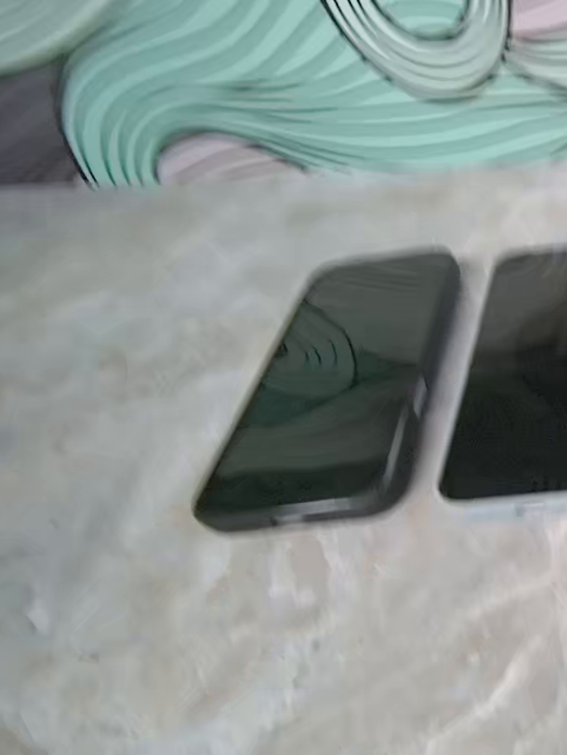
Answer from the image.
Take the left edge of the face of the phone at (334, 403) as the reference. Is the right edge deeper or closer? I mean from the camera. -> closer
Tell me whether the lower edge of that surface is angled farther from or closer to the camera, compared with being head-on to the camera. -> closer to the camera
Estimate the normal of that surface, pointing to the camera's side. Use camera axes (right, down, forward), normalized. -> [-0.53, -0.69, -0.50]
